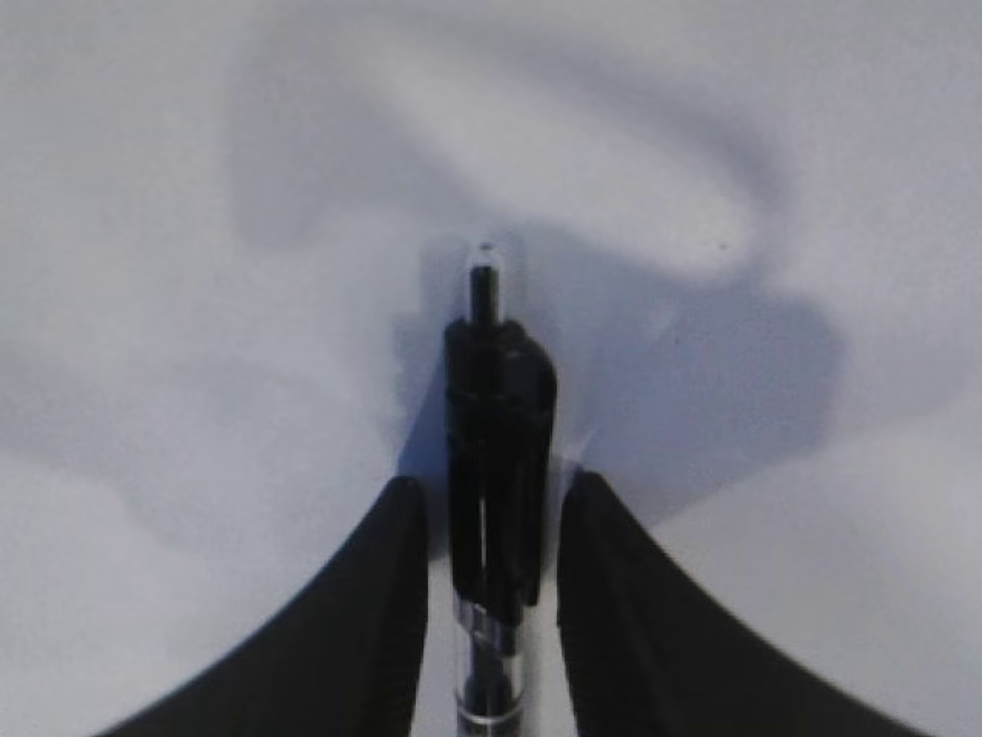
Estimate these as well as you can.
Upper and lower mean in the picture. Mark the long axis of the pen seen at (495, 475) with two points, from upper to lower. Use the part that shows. (498, 245) and (492, 736)
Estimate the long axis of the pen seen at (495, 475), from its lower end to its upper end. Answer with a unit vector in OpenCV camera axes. x=0.01, y=-0.93, z=-0.37
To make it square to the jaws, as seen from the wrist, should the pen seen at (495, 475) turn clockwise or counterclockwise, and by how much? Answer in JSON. {"turn": "none", "degrees": 0}
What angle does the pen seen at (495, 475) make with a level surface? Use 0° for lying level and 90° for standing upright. 4°.
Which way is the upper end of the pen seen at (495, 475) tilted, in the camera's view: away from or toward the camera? Toward.
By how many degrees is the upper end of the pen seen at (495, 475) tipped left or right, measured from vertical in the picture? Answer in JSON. {"direction": "right", "degrees": 1}
